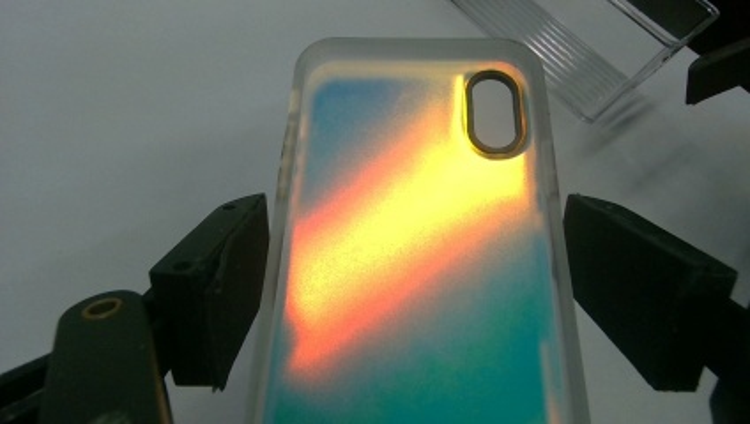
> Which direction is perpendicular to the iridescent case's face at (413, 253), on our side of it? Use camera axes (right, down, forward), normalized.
(-0.03, -0.26, -0.97)
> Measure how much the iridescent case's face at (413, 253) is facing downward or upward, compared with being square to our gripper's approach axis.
Up by 32°.
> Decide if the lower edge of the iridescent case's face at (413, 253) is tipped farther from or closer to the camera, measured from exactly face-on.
Closer.
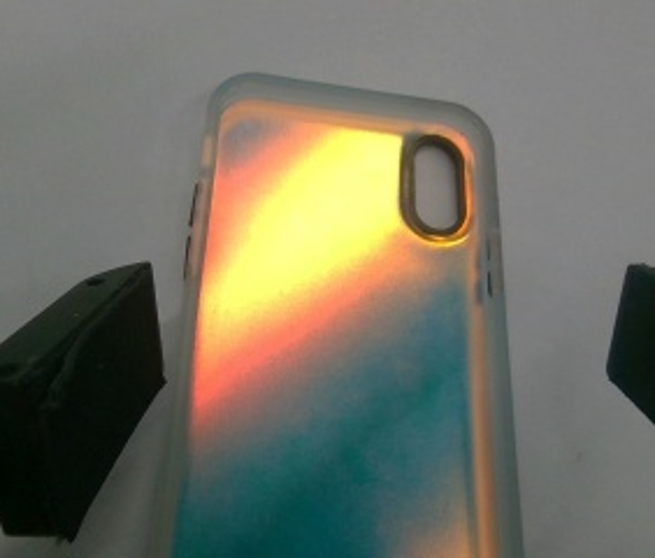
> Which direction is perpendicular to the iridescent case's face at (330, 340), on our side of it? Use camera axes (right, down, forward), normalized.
(0.18, -0.30, -0.94)
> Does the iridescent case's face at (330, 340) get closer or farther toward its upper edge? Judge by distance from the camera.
Farther.
